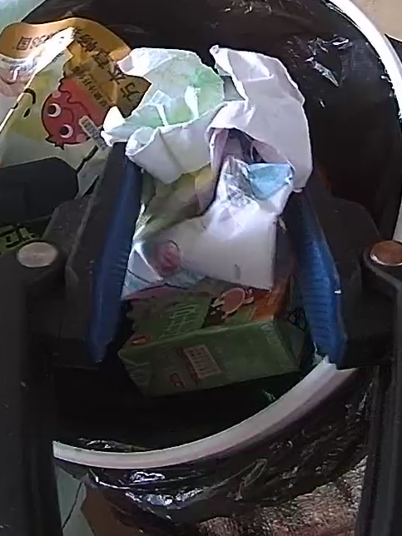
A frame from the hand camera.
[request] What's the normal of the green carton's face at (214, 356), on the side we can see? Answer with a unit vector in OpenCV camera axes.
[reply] (-0.16, 0.63, -0.76)
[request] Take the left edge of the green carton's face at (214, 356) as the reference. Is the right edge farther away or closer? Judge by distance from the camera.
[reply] Closer
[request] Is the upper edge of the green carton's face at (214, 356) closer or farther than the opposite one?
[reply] Closer
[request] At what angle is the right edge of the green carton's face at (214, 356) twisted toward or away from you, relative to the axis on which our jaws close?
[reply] Toward by 9 degrees
